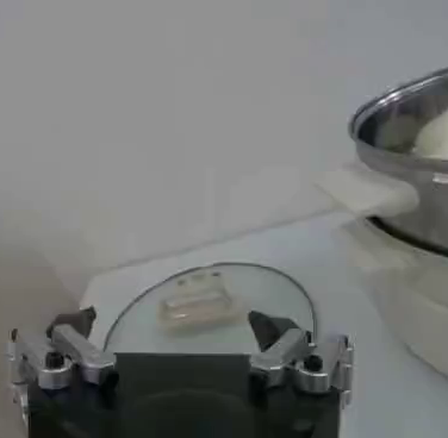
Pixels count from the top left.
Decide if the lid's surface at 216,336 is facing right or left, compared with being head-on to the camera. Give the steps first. Normal (right, down, forward): [-0.26, -0.86, -0.44]
Result: Left.
